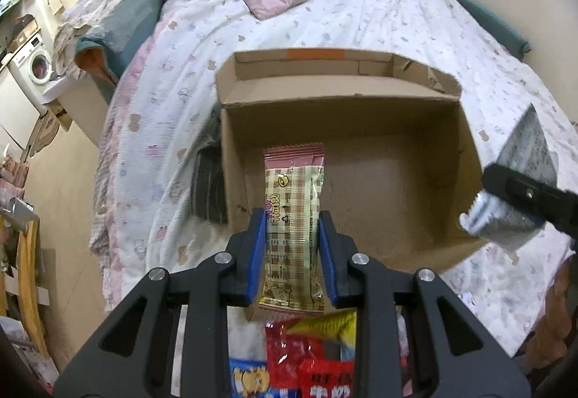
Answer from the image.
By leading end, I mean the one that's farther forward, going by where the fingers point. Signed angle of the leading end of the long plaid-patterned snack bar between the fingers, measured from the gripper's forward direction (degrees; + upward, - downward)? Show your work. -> Ends: upper 292,143; lower 290,313
Axis, lower to upper (right, down, forward): x=0.01, y=-0.97, z=0.25
Fingers: x=0.00, y=-0.43, z=0.90
Result: 50
